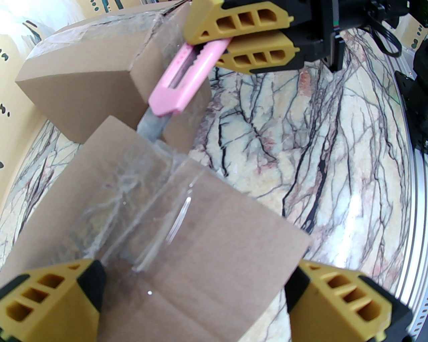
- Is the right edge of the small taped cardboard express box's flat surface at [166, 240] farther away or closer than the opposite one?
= Closer
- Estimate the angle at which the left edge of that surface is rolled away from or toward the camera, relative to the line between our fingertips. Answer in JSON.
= {"direction": "away", "degrees": 14}
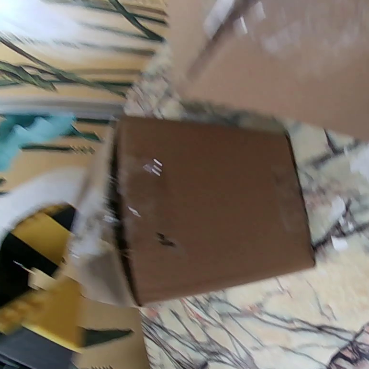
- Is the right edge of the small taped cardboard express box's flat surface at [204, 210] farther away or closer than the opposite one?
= Farther away
